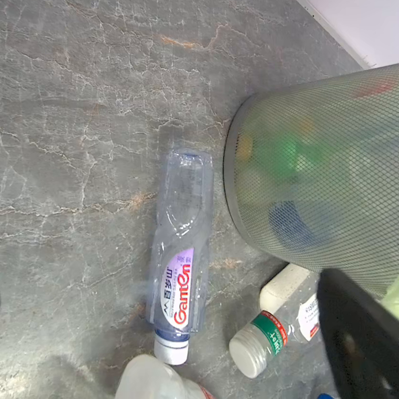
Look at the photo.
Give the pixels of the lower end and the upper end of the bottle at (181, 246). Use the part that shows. (170, 364) and (190, 149)
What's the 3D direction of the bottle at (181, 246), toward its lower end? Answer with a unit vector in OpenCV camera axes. (-0.11, 0.99, -0.10)
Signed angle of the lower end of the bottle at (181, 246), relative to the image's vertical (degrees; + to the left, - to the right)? 5
